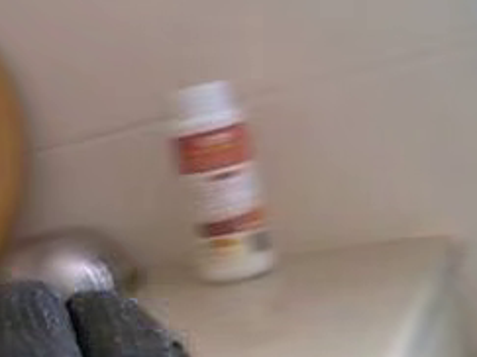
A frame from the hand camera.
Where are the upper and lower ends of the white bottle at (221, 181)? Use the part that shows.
(199, 84) and (243, 278)

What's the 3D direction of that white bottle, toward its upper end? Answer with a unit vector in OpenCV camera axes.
[-0.22, -0.98, -0.02]

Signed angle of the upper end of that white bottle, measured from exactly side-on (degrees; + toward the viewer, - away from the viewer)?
1

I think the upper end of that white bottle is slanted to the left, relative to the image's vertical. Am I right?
Yes

